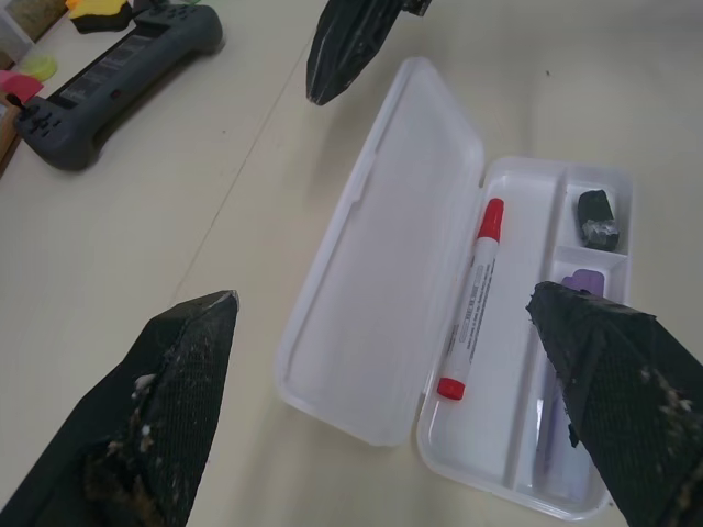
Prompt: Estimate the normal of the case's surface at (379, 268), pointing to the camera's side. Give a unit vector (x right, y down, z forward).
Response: (0.72, -0.03, -0.70)

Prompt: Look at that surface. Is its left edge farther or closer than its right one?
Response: Closer.

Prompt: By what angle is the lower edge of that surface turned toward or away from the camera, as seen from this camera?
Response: Toward the camera by 2 degrees.

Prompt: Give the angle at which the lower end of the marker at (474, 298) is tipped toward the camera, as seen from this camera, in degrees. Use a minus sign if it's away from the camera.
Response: 24

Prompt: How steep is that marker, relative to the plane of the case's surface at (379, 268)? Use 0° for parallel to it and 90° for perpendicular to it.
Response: 1 degree.

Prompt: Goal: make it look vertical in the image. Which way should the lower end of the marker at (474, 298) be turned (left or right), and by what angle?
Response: Turn it right by 14 degrees.

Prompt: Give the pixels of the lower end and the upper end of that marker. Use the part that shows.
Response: (449, 399) and (497, 198)

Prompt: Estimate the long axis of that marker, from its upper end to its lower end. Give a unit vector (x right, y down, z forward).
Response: (-0.32, 0.86, -0.39)

